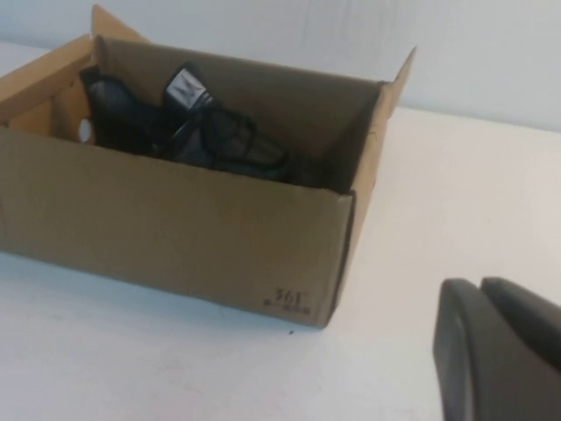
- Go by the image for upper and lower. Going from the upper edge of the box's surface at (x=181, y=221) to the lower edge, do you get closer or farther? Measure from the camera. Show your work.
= Normal (right, down, forward): (-0.25, 0.55, -0.80)
Result: Farther.
